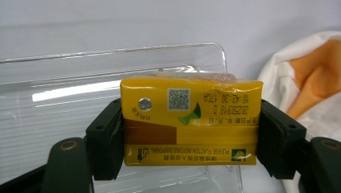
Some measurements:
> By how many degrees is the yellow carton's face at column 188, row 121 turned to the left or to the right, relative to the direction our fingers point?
0 degrees.
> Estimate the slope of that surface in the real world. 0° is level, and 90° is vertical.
16 degrees.
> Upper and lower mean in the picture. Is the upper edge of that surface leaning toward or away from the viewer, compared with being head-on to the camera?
Toward the viewer.
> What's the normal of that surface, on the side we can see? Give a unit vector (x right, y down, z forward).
x=-0.01, y=0.19, z=-0.98
